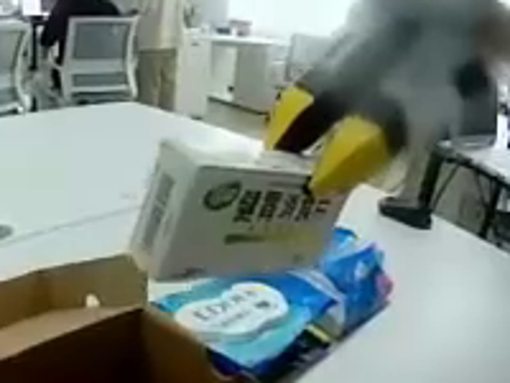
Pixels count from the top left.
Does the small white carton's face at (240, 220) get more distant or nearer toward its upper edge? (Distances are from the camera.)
nearer
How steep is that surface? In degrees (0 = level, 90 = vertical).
83 degrees
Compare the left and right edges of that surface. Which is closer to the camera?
left
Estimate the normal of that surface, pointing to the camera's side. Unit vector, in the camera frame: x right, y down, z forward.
x=0.61, y=0.47, z=-0.64
